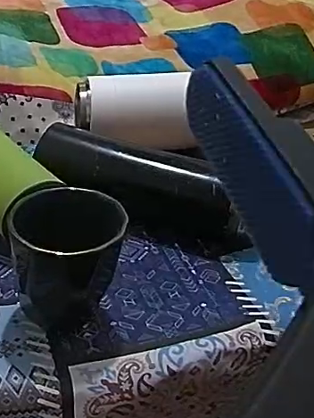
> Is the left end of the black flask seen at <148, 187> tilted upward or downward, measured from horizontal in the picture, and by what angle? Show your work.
Ends: left <42, 134>; right <254, 233>
Result: 25° up.
